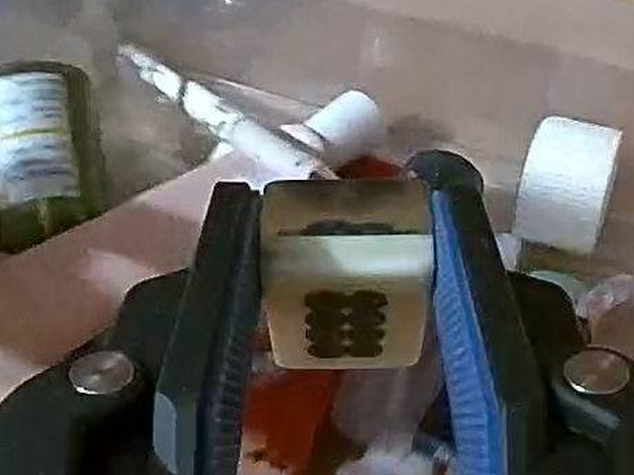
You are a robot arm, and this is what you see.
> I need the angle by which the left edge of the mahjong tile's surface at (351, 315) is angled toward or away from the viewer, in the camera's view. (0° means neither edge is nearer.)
away by 5 deg
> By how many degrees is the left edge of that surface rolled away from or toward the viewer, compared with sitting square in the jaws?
away by 4 deg
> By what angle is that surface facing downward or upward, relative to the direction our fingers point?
down by 13 deg
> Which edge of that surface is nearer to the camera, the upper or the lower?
upper
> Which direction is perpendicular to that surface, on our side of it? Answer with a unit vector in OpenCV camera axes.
x=-0.09, y=0.69, z=-0.72
